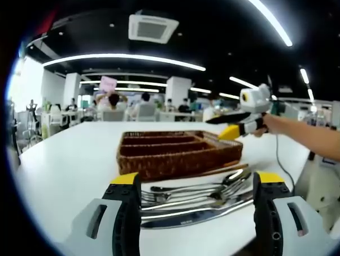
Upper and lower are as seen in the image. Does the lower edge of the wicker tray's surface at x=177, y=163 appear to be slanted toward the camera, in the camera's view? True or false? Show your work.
Normal (right, down, forward): (0.30, 0.08, -0.95)
Result: false
